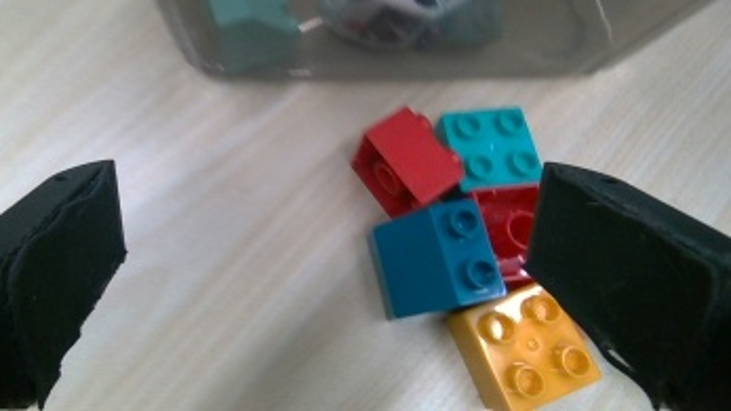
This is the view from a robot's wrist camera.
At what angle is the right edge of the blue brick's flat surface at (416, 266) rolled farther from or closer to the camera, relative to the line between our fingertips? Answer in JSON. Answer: {"direction": "closer", "degrees": 47}
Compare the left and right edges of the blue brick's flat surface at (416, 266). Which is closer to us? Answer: The right edge.
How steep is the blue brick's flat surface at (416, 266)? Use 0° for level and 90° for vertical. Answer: 48°.
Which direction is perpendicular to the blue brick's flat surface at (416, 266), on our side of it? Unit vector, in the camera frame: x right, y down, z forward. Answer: x=-0.60, y=-0.04, z=-0.80
